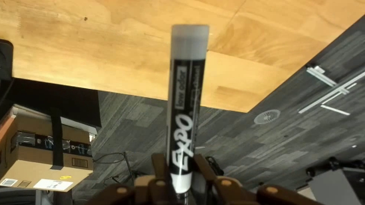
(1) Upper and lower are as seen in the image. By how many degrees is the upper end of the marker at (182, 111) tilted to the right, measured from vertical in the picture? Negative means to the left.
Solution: 4
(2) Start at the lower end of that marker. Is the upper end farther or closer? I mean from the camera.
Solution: closer
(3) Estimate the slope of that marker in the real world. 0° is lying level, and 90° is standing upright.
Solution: 37°
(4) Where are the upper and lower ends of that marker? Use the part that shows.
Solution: (188, 24) and (177, 193)
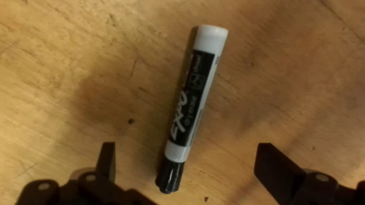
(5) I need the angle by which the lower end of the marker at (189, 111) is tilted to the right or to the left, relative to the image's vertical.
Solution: left by 17°
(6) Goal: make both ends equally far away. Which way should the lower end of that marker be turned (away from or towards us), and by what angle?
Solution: turn it towards us by 15°
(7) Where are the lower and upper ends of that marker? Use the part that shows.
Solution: (164, 193) and (215, 26)
